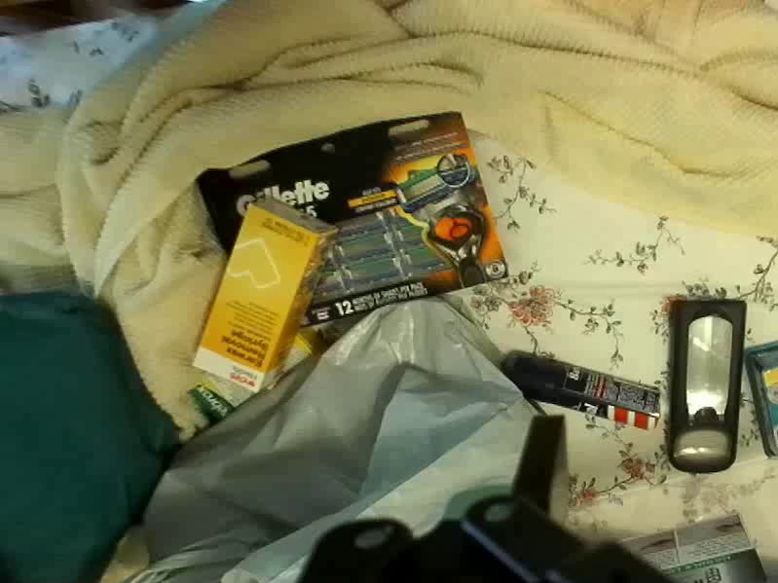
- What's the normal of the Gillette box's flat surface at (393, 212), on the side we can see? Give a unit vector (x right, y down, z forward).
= [-0.29, 0.25, -0.92]
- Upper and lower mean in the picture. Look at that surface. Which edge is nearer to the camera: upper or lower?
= Upper
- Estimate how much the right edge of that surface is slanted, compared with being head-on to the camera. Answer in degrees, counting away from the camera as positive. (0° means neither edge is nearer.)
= -17
